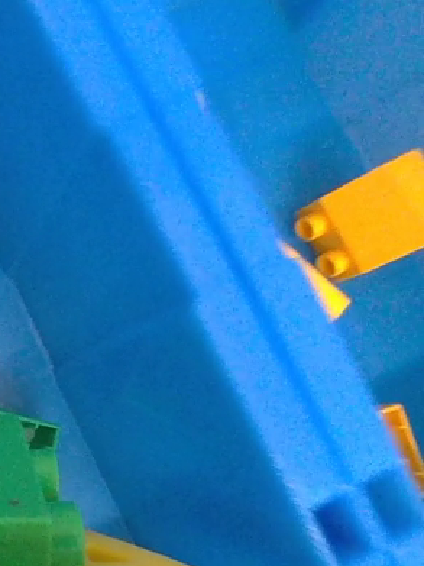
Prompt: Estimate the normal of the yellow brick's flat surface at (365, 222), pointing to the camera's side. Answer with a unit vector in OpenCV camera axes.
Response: x=-0.24, y=0.14, z=-0.96

